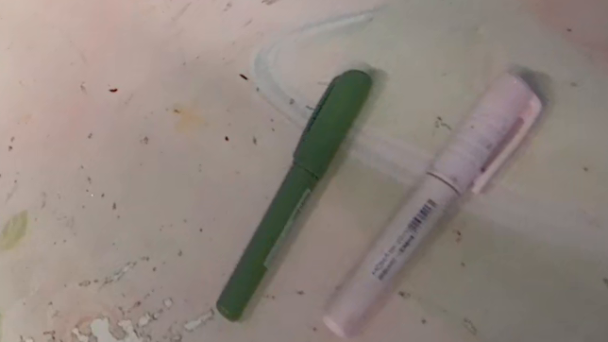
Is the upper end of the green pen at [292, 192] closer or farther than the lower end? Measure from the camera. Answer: farther
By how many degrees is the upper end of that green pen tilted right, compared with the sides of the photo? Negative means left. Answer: 29
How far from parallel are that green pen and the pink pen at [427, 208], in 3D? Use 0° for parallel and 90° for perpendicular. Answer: 9°
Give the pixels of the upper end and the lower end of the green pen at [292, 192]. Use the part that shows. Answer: [360, 69] and [223, 316]
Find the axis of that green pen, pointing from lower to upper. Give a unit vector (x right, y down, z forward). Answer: [0.50, -0.84, 0.23]
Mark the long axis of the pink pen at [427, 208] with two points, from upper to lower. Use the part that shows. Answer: [531, 82] and [329, 328]
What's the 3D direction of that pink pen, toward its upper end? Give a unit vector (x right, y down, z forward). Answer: [0.62, -0.77, 0.14]
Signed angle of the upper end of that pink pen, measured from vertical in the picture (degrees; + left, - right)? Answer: -39
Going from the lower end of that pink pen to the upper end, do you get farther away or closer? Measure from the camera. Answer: farther away
